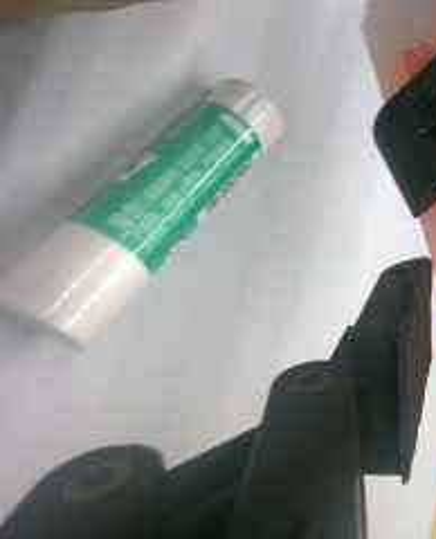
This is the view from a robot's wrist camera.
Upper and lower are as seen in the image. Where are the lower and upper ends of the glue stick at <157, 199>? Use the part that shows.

<36, 325> and <260, 92>

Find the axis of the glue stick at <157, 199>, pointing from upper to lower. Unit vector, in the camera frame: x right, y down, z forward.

(-0.54, 0.78, -0.33)

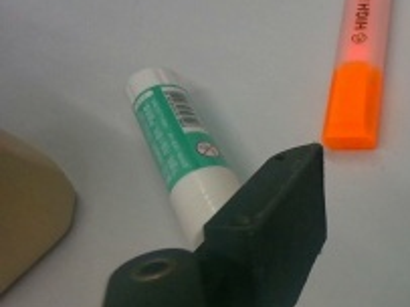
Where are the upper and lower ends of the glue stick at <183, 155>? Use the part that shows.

<142, 70> and <221, 234>

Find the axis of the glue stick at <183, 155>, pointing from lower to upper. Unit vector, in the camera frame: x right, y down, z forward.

(-0.31, -0.67, 0.67)

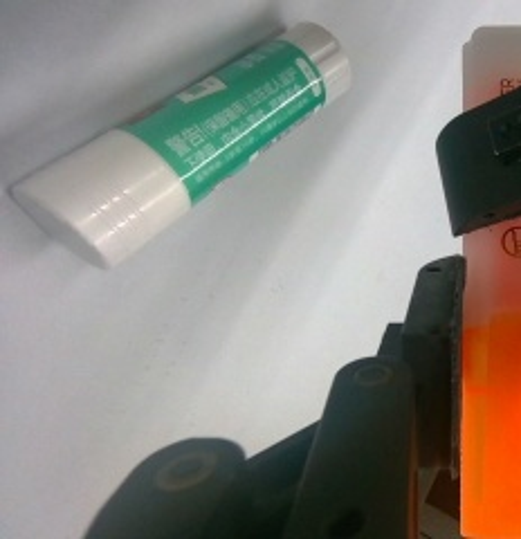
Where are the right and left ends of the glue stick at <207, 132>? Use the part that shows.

<337, 41> and <56, 238>

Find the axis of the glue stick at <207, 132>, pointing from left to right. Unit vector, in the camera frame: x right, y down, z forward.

(0.65, -0.69, 0.32)

